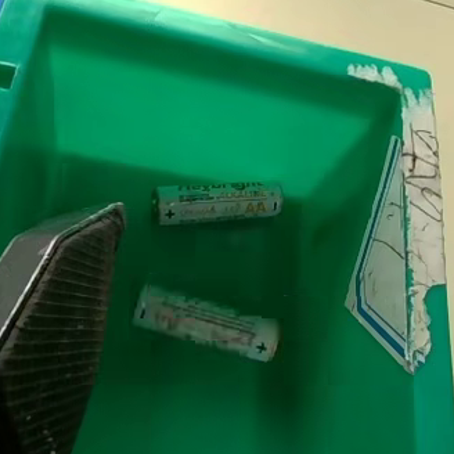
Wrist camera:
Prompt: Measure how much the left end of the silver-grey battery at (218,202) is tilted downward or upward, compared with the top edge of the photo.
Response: down by 5 degrees

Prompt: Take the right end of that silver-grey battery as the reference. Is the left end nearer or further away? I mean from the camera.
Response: nearer

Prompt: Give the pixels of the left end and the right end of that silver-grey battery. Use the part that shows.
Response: (154,208) and (282,197)

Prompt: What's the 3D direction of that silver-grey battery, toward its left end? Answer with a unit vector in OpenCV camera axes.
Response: (-0.95, 0.09, -0.29)

